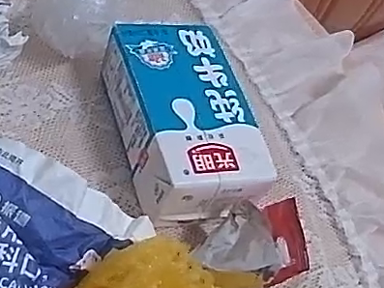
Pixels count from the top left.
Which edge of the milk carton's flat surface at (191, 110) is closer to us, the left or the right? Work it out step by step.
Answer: Normal (right, down, forward): [0.34, -0.58, -0.74]
Result: the left edge
